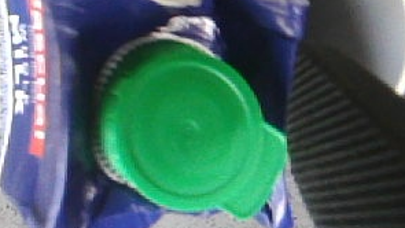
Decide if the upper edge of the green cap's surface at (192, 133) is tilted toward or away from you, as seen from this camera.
Toward

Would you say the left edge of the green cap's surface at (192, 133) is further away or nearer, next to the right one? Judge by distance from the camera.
Nearer

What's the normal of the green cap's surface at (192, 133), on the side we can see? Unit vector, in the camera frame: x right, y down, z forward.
x=0.27, y=0.16, z=-0.95

